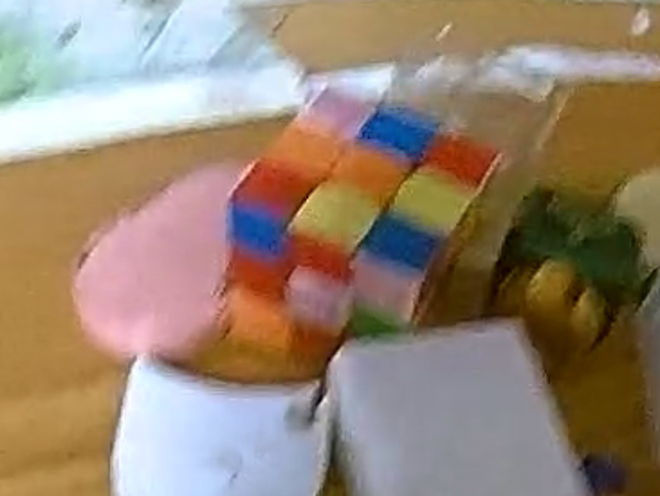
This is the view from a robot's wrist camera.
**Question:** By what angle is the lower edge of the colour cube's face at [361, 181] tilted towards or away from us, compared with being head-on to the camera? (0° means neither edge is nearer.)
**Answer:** towards us by 44°

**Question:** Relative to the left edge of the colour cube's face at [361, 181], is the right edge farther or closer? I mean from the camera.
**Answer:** farther

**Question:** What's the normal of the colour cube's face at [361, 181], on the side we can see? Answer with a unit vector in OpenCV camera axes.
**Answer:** (0.08, -0.65, -0.75)

